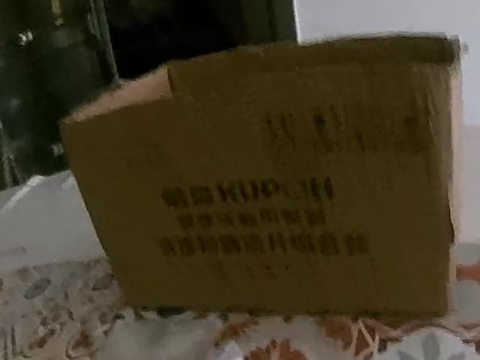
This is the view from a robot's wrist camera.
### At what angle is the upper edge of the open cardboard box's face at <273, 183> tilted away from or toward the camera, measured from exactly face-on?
27° toward the camera

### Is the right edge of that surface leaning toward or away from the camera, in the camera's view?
toward the camera

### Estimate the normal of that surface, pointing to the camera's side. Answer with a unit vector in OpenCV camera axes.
(-0.36, 0.44, -0.82)

